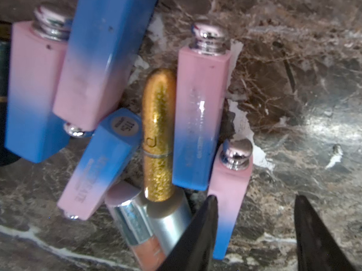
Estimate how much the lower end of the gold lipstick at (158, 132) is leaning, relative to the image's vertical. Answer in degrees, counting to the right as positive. -2
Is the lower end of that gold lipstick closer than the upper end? Nope.
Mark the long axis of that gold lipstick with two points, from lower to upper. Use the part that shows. (156, 202) and (160, 68)
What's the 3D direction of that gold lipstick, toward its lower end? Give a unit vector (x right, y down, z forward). (-0.04, 0.83, 0.56)
